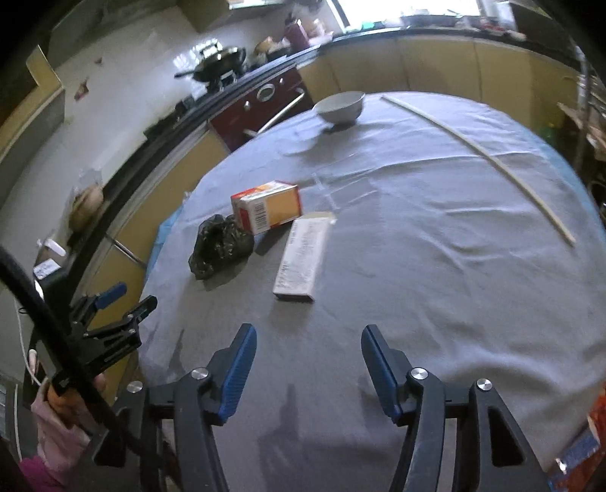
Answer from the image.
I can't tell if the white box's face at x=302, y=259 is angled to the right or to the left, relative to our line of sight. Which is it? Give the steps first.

Normal (right, down, forward): (-0.39, -0.56, -0.74)
Result: left

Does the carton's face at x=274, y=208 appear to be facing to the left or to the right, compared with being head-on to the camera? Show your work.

Normal (right, down, forward): (0.69, 0.22, -0.69)
Result: right

